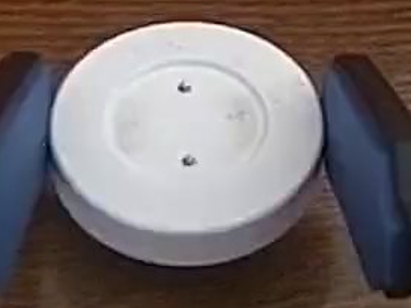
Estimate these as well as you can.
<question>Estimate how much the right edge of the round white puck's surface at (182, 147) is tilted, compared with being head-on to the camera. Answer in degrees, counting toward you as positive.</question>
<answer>2</answer>
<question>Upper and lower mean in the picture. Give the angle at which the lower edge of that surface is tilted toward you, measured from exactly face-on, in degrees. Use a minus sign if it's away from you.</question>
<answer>26</answer>
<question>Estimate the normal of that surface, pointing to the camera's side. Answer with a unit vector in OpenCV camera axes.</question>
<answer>(-0.01, -0.44, -0.90)</answer>
